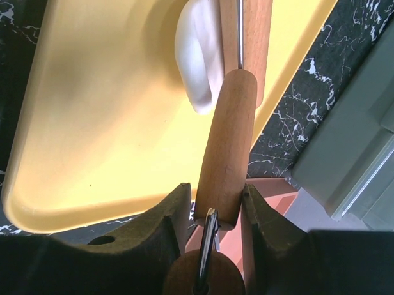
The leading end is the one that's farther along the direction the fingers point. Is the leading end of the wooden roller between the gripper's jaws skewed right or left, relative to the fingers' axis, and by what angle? 12° right.
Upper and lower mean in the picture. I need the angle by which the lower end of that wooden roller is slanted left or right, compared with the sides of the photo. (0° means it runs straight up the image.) 12° left.
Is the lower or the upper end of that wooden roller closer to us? Lower.
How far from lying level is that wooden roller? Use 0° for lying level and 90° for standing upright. 33°.
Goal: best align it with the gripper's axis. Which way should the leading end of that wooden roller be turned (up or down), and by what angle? Turn it 19° down.
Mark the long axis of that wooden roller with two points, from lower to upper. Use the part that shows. (x=210, y=227) and (x=243, y=69)
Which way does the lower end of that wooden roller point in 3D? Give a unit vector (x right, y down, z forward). (-0.23, 0.90, -0.37)
